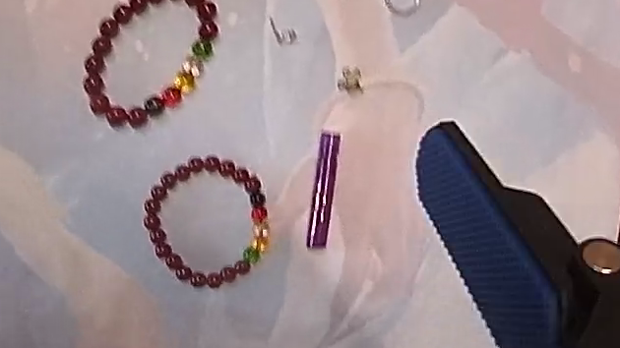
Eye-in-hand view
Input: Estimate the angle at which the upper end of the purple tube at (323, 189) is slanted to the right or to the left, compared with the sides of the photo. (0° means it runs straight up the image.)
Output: Right by 8 deg
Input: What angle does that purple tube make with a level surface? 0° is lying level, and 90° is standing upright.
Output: 1 deg
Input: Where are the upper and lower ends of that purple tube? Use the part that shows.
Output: (331, 129) and (315, 249)
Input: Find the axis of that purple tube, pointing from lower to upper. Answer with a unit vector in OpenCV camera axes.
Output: [0.11, -0.99, 0.01]
